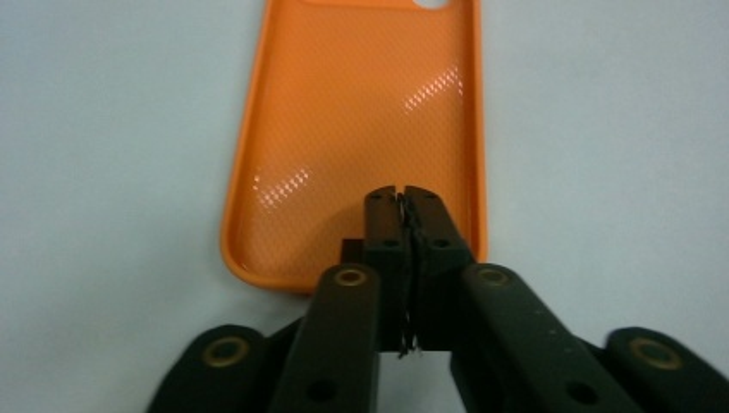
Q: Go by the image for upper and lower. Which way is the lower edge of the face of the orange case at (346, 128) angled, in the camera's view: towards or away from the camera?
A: towards
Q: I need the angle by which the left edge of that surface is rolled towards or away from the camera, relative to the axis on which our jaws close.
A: 1° towards
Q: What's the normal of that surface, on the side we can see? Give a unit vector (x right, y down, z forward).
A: (0.02, -0.32, -0.95)
